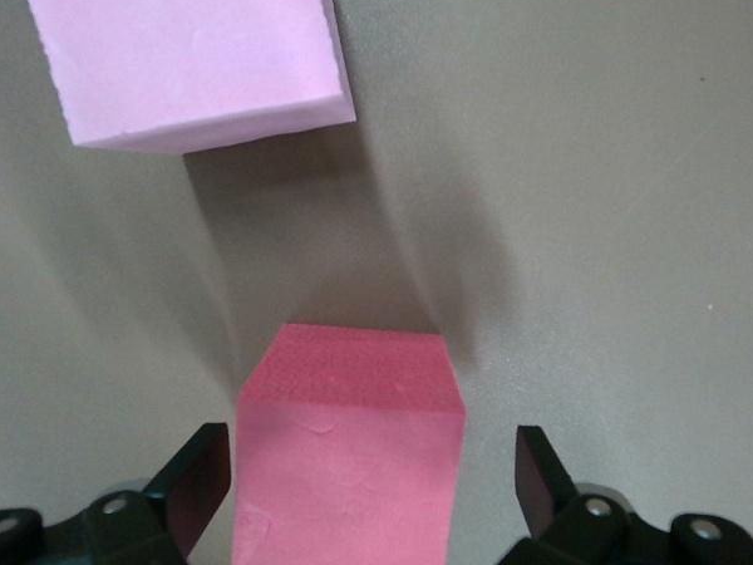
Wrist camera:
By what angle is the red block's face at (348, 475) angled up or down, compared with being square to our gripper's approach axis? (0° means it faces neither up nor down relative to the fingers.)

Down by 6°.

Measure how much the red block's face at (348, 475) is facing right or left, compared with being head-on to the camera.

Left by 5°.

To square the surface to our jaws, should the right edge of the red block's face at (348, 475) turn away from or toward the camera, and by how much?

Turn it toward the camera by 2°.

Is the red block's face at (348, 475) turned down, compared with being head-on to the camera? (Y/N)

Y

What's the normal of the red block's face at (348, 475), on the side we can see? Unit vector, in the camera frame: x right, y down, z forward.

[-0.03, 0.22, -0.98]

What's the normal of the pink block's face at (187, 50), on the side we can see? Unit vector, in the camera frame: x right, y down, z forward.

[-0.02, 0.22, -0.97]

